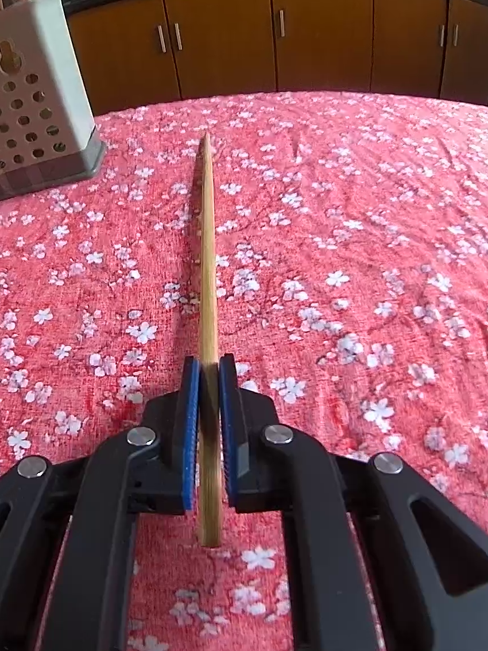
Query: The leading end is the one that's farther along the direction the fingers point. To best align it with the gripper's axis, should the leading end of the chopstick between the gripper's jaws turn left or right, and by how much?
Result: Turn it right by 1 deg
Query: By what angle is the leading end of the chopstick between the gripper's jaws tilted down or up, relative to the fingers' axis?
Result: Up by 33 deg
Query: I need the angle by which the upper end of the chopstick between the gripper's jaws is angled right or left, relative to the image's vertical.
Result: 0 deg
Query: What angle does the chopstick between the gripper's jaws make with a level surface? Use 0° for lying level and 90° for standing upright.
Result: 1 deg
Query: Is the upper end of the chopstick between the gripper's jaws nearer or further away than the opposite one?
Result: Further away
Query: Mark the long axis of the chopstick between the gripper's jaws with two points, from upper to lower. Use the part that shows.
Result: column 207, row 134 and column 210, row 546
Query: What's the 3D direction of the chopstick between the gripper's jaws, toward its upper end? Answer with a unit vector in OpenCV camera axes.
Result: x=-0.07, y=-0.82, z=0.56
